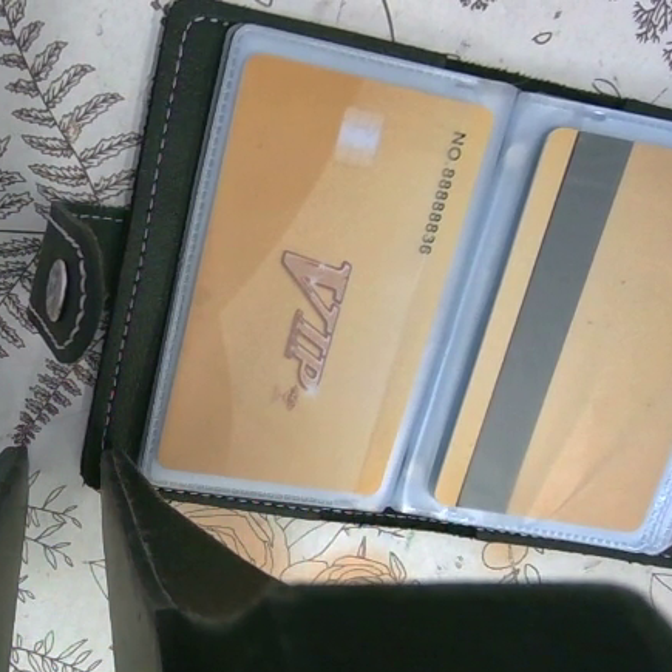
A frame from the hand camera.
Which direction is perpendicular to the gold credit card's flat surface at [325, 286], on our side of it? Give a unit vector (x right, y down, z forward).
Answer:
(0.44, 0.20, -0.87)
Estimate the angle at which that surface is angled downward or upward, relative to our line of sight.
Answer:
9° down
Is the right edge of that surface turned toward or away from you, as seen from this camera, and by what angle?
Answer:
26° away
